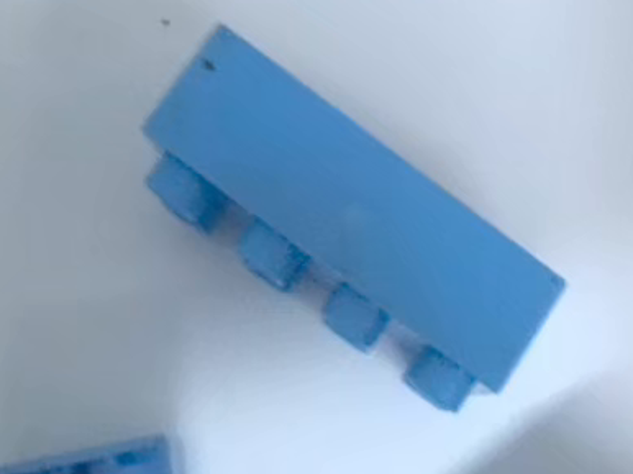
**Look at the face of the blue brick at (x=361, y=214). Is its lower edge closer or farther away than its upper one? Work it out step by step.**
Normal (right, down, forward): x=-0.01, y=-0.15, z=-0.99
Result: Closer.

